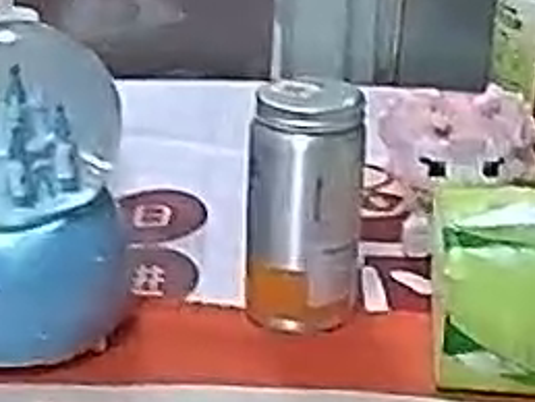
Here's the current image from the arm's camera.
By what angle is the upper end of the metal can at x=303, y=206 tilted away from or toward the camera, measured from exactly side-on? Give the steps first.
Ends: upper x=309, y=80; lower x=297, y=333
Axis, lower to upper (right, down, forward): x=0.02, y=-0.94, z=-0.34
Result: toward by 21°
